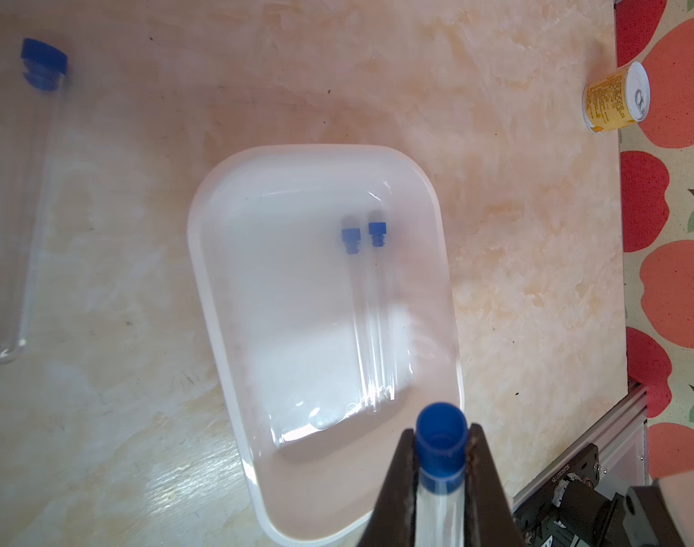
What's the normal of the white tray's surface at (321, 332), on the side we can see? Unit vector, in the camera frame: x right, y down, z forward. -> x=0.32, y=0.06, z=-0.95
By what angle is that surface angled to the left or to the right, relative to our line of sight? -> 15 deg right.
